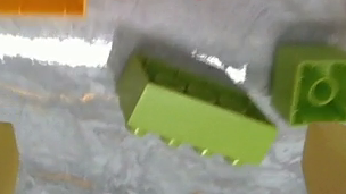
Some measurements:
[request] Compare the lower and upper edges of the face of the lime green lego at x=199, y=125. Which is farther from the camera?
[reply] lower
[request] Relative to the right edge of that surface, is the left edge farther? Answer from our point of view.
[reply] no
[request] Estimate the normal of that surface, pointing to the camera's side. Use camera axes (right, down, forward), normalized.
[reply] (0.22, 0.52, -0.82)
